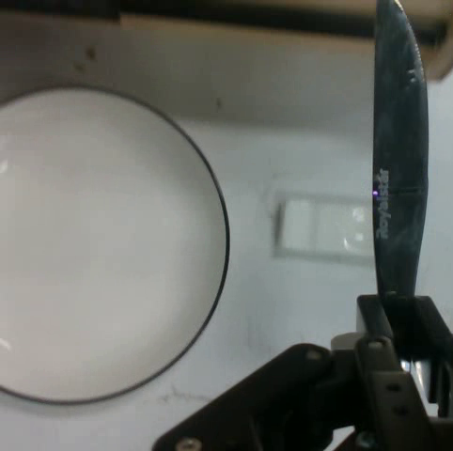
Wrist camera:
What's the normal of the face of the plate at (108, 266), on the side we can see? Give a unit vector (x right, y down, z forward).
[-0.07, -0.07, -1.00]
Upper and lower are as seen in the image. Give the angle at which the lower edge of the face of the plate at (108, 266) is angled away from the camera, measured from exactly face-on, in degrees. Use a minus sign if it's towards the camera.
0
